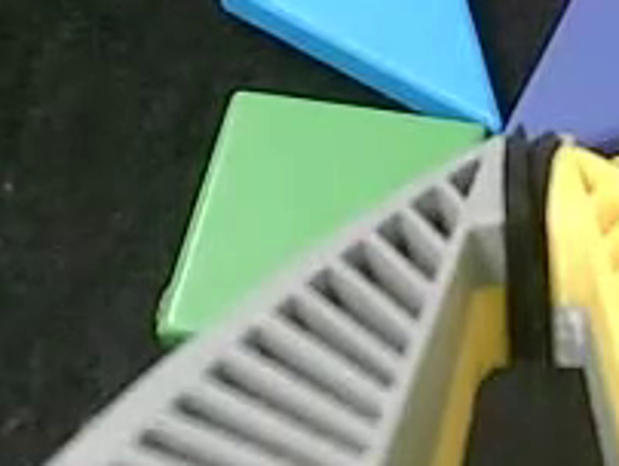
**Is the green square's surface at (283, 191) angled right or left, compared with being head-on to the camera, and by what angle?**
7° left

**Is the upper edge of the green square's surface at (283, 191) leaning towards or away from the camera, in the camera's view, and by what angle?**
26° away

